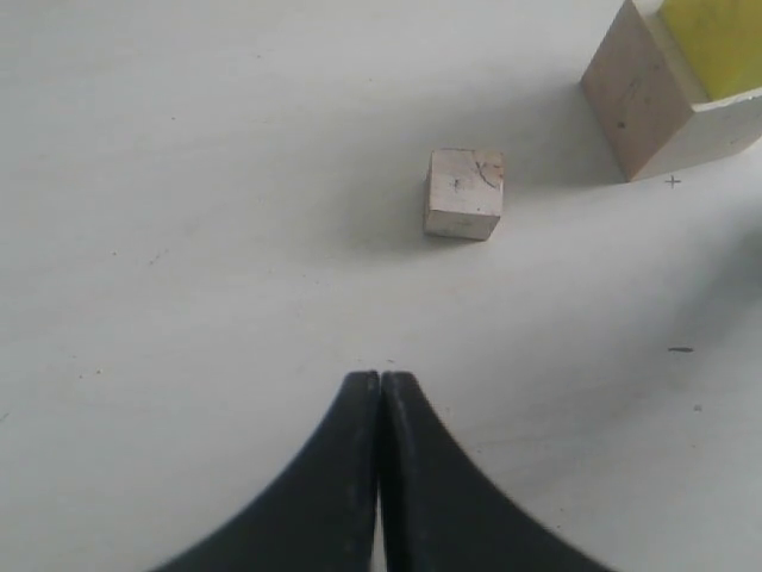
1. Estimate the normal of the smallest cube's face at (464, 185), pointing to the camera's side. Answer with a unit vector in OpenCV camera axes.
x=0.02, y=-0.26, z=-0.96
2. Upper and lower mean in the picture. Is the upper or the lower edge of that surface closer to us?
the lower edge
